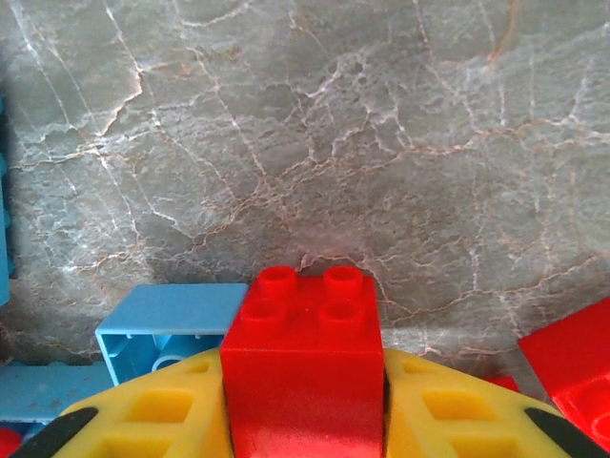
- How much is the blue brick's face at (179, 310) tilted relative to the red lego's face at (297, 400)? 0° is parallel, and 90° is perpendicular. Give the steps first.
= Normal (right, down, forward): [-0.06, -0.89, -0.45]
Other normal: [-0.08, 0.32, -0.94]
Result: 82 degrees
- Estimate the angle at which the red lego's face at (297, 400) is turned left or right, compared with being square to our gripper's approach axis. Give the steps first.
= Normal (right, down, forward): [-0.08, 0.32, -0.94]
Fingers: [0.01, -0.44, 0.90]
Result: 4 degrees left
